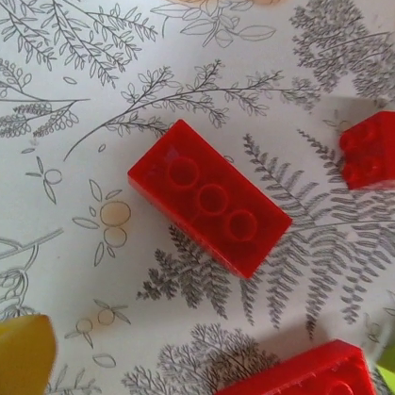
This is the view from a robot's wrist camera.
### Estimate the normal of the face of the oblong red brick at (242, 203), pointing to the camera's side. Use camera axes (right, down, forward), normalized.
(0.12, -0.10, -0.99)

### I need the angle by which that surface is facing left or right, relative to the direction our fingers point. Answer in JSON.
{"direction": "right", "degrees": 14}

